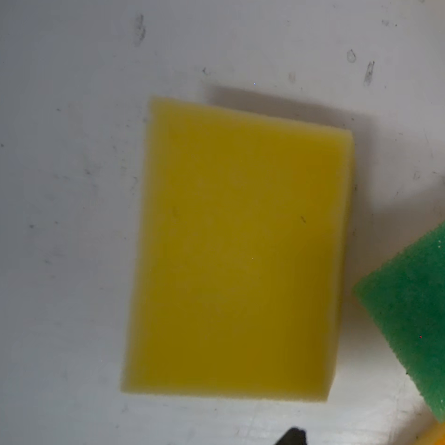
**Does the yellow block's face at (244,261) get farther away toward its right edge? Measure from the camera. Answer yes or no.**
No

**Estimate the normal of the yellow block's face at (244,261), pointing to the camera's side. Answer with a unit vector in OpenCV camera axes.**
x=-0.39, y=-0.08, z=-0.92

